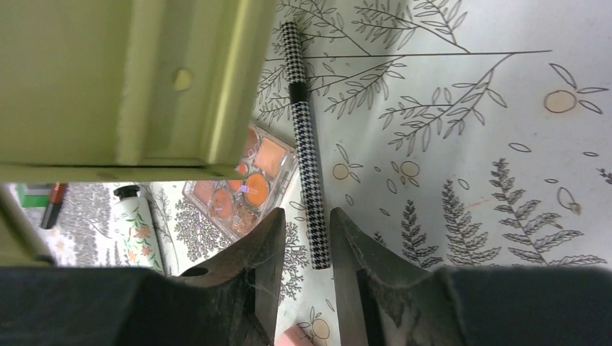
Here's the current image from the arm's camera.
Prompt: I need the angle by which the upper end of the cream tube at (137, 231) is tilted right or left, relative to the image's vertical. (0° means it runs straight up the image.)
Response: left by 17°

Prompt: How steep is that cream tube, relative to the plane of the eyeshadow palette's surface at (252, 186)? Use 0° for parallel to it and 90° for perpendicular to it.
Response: 3°

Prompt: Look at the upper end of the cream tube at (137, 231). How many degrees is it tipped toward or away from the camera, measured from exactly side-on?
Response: away by 10°

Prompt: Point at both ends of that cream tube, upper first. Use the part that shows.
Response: (124, 186) and (151, 277)

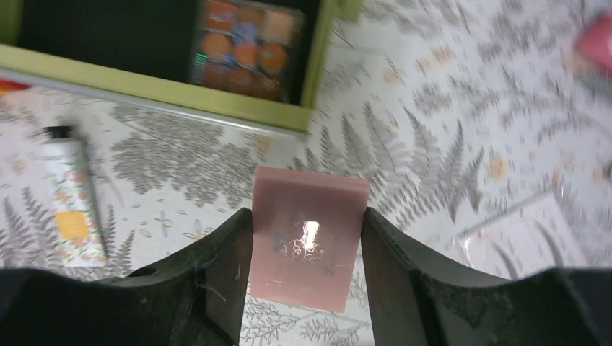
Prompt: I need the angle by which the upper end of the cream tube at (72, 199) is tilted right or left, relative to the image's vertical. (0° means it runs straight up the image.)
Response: left by 11°

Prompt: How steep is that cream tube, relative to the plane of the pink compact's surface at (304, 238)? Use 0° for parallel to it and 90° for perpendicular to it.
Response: 7°

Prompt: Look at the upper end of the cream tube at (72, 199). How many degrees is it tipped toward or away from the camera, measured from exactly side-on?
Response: toward by 14°

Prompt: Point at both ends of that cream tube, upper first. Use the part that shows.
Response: (58, 126) and (86, 270)

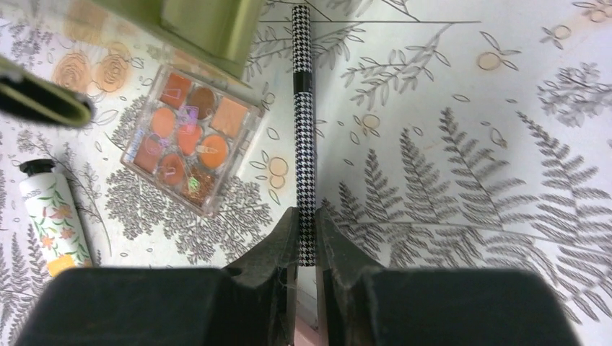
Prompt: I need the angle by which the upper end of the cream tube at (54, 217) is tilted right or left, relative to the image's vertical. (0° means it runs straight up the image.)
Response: left by 19°

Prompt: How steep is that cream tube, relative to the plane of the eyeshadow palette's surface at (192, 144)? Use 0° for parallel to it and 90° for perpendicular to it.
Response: 7°

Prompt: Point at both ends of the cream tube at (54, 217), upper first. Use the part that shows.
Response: (34, 160) and (72, 272)

